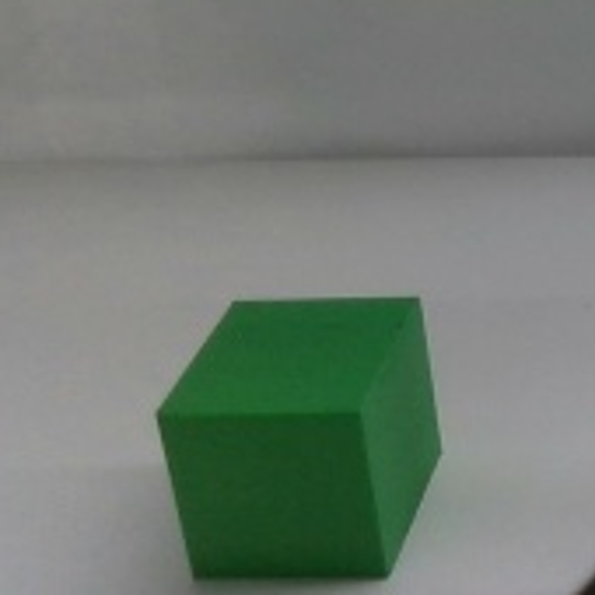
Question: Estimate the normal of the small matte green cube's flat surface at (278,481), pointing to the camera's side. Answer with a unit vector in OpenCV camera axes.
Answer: [-0.36, 0.45, -0.82]

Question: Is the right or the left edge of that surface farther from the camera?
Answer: left

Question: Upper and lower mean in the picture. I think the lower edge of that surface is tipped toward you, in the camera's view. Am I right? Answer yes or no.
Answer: no

